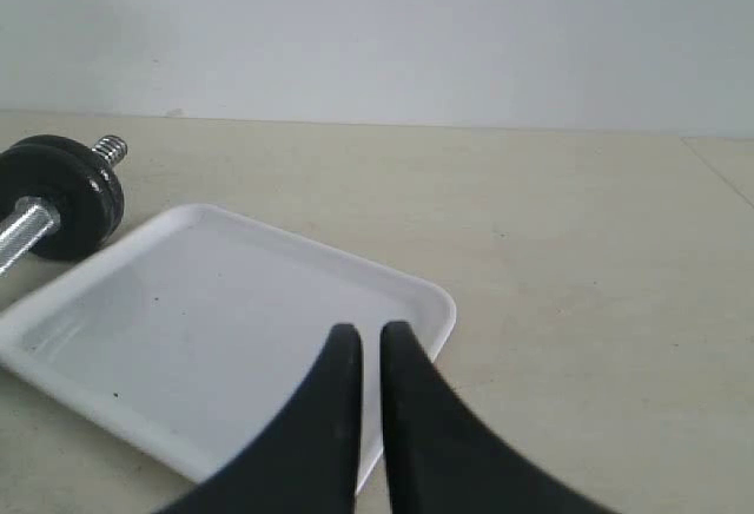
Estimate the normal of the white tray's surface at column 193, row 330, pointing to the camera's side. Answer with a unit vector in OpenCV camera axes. x=0.03, y=-0.81, z=-0.59
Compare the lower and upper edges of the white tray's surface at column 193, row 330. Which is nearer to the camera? Lower
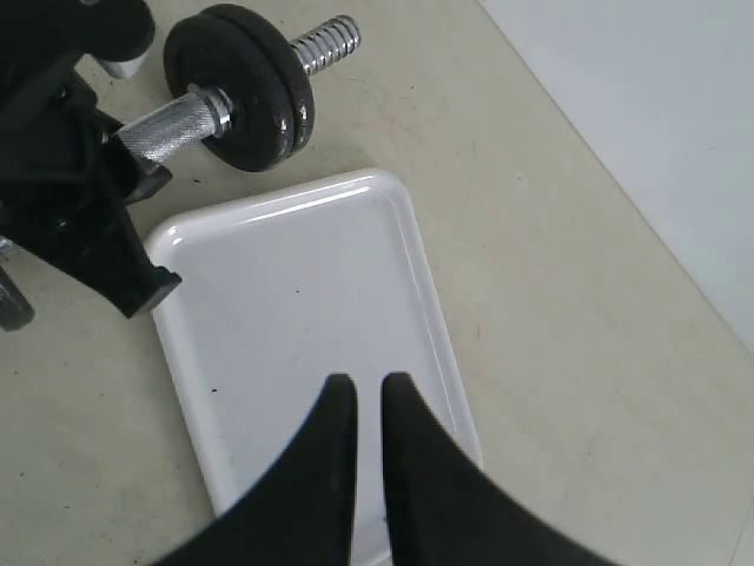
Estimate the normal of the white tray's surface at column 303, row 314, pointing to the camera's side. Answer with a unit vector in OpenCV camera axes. x=0.50, y=-0.05, z=-0.87
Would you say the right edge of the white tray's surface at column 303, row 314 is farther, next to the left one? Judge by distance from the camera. Yep
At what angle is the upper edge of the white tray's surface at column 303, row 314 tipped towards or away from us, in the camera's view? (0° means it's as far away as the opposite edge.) 0°
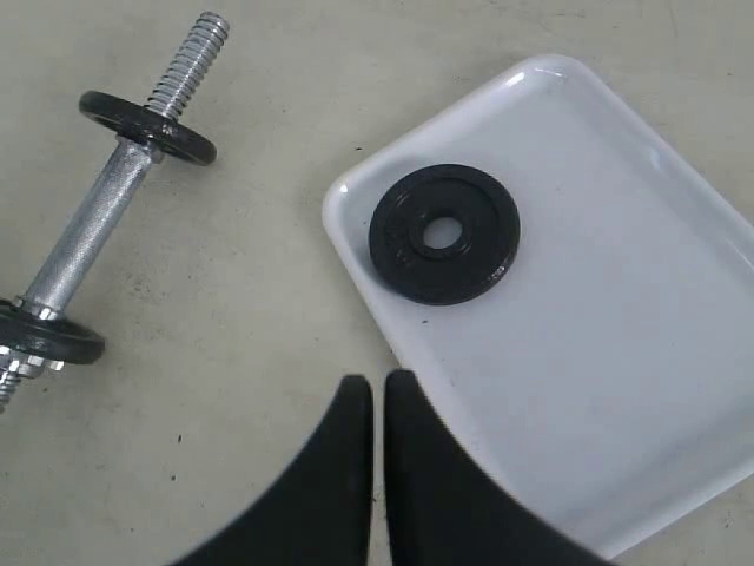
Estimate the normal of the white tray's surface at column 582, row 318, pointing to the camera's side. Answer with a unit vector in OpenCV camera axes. x=-0.26, y=-0.35, z=-0.90
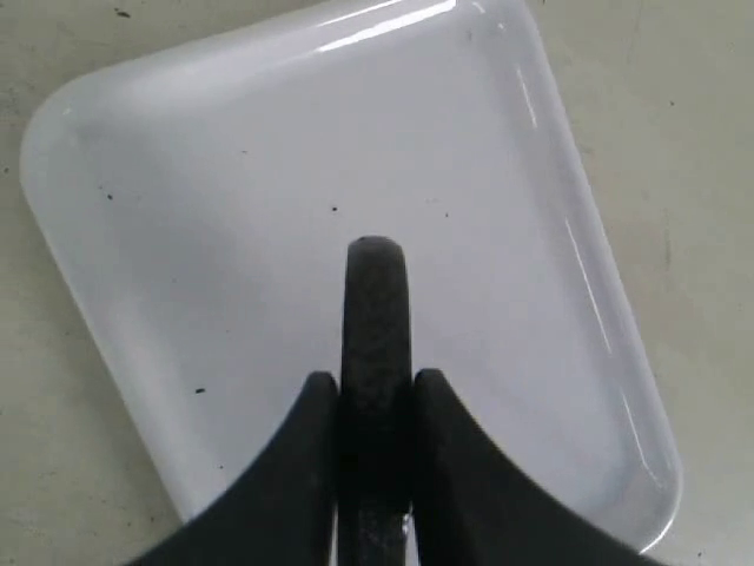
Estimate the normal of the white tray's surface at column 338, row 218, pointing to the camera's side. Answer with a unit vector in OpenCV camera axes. x=0.32, y=0.06, z=-0.94
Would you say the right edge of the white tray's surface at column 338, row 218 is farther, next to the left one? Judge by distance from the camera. Yep
